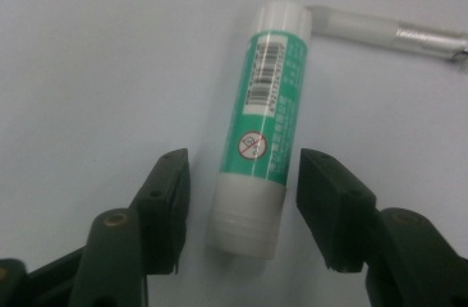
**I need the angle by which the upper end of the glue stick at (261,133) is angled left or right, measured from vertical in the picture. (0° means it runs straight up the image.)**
Right by 11 degrees.

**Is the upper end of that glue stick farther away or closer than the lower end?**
Farther away.

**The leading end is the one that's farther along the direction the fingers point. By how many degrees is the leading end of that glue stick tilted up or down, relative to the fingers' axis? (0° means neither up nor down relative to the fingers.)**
Up by 60 degrees.

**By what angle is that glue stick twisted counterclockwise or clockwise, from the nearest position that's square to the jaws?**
Clockwise by 14 degrees.

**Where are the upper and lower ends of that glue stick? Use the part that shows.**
(288,2) and (237,254)

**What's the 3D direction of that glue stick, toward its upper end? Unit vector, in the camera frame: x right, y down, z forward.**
(0.21, -0.96, 0.21)

